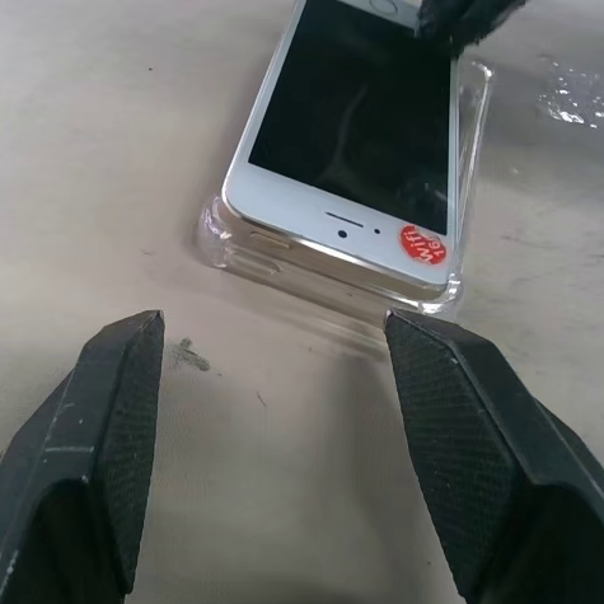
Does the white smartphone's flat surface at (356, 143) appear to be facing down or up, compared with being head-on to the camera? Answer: up
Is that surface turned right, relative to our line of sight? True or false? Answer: true
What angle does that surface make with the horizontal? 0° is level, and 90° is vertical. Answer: 6 deg
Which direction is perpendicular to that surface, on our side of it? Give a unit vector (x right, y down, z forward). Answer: x=0.26, y=-0.49, z=-0.83
